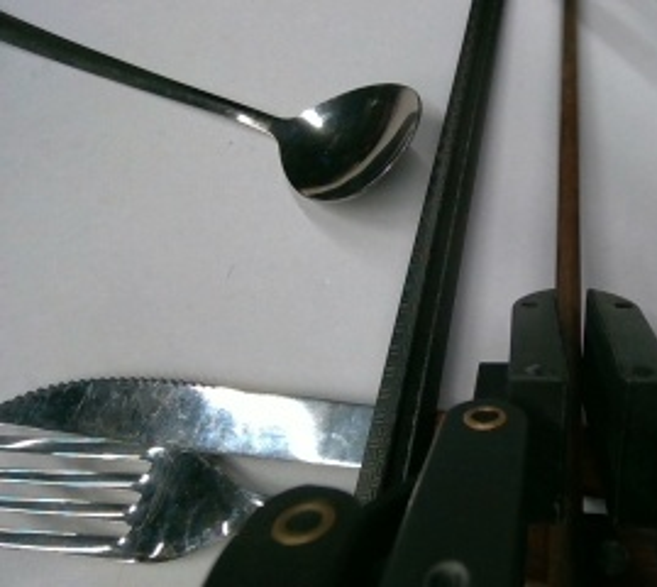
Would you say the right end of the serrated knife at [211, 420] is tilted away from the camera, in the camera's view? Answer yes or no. No.
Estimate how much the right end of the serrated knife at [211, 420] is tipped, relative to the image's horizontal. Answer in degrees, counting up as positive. -6
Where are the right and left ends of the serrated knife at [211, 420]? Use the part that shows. [368, 436] and [2, 400]
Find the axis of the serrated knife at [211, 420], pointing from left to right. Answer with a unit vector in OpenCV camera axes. (0.90, 0.07, -0.44)
